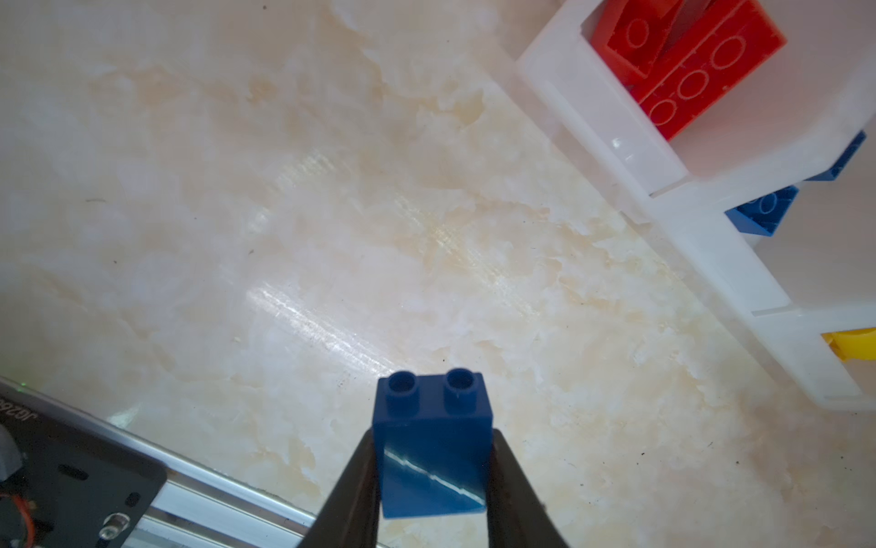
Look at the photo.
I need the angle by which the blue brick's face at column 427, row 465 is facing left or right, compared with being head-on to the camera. right by 1 degree
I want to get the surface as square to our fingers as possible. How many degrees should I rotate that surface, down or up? turn it down by 9 degrees
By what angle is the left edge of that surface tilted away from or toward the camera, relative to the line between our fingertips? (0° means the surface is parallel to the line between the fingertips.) toward by 1 degree
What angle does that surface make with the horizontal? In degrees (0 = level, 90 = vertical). 9 degrees
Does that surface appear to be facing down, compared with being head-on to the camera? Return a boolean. true
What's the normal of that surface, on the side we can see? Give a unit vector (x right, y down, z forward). (0.04, 0.32, -0.95)
